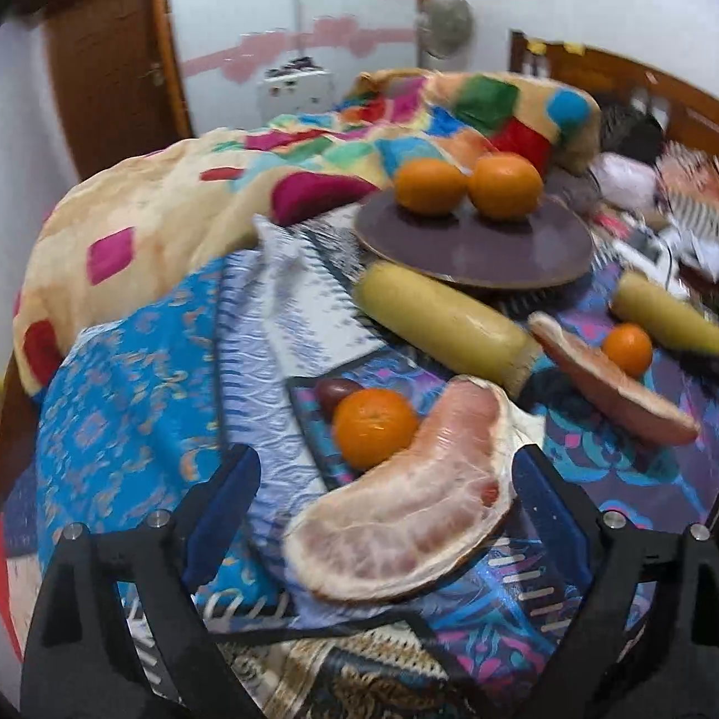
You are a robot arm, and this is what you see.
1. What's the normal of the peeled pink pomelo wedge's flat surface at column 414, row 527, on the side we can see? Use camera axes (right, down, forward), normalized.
[-0.05, -0.39, -0.92]
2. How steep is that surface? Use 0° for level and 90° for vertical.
18 deg.
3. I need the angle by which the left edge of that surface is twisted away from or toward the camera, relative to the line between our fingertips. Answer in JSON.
{"direction": "toward", "degrees": 1}
